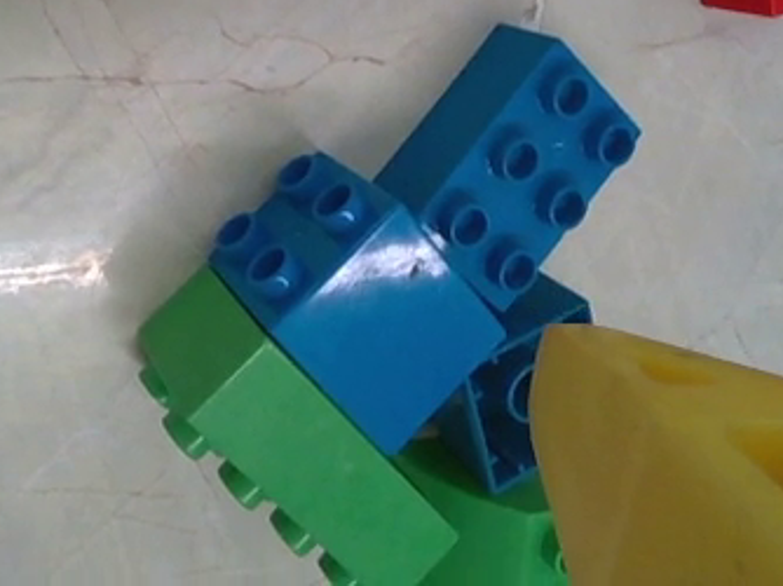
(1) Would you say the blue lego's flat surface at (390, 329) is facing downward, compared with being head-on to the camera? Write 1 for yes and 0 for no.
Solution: 1
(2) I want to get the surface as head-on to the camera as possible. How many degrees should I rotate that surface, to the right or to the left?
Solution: Turn it 32 deg left
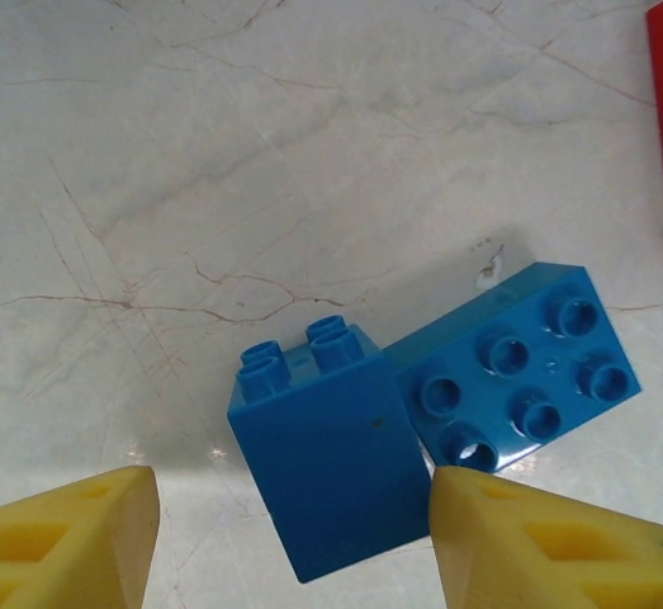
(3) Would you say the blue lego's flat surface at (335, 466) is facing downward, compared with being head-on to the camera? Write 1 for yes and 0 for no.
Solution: 1
